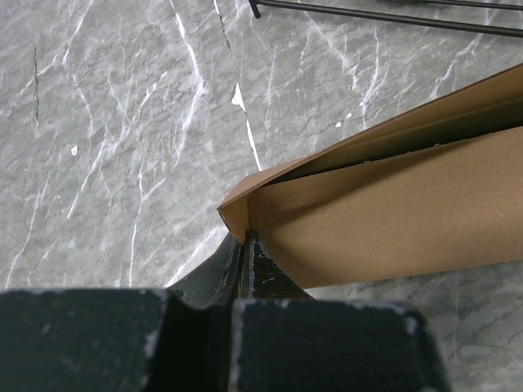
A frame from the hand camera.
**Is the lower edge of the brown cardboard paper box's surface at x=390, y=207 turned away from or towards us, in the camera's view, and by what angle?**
towards by 2°

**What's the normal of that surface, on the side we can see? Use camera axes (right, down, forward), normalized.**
x=-0.24, y=-0.07, z=-0.97

